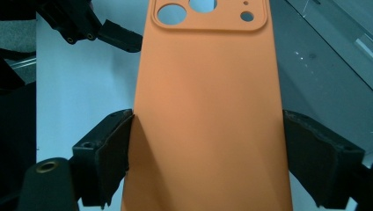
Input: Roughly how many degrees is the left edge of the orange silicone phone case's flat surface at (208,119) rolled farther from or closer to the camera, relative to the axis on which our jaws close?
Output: 3 degrees farther from the camera
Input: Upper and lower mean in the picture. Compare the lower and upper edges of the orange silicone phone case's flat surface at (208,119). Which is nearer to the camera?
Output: The lower edge
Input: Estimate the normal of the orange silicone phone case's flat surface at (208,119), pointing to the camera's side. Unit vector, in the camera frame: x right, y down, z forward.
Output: x=-0.04, y=-0.23, z=-0.97
